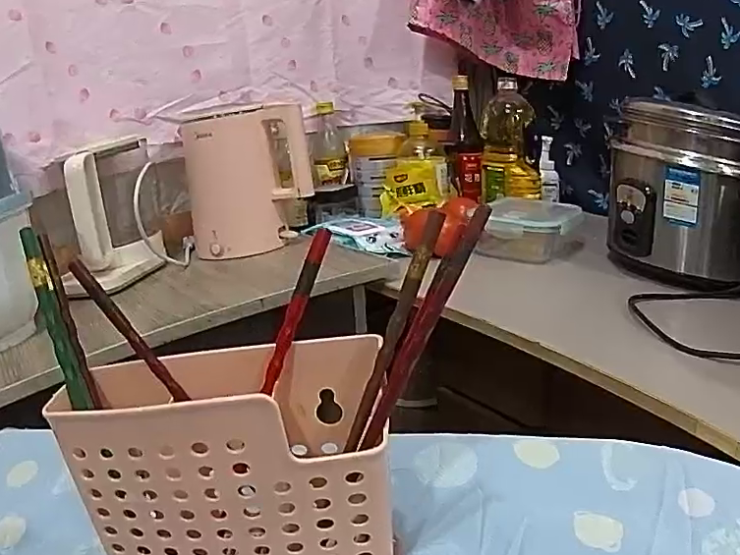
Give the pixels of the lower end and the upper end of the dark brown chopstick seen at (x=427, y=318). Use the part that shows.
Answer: (x=370, y=433) and (x=484, y=204)
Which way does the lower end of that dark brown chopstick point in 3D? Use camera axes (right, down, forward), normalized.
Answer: (-0.42, 0.91, 0.05)
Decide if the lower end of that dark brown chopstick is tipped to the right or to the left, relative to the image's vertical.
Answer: left
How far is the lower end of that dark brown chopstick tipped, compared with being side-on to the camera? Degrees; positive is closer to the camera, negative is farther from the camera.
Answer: -4
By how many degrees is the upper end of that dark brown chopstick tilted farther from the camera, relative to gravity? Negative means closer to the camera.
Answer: 18
